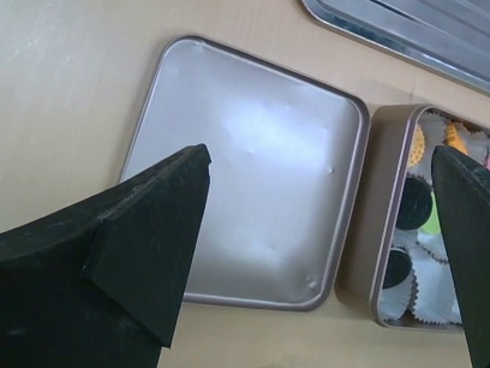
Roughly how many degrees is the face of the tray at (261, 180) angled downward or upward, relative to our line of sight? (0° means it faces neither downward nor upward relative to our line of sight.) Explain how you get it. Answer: Normal (right, down, forward): [0.37, 0.12, -0.92]
Result: 7° down.
